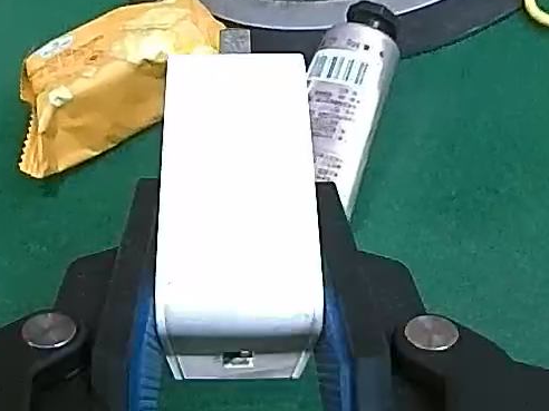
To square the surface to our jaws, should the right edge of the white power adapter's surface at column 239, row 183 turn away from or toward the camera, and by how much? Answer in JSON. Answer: {"turn": "away", "degrees": 3}
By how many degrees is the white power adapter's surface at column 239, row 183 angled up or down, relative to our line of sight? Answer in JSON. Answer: {"direction": "up", "degrees": 28}
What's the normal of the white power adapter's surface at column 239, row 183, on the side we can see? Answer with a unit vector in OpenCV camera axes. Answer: (0.01, -0.44, -0.90)
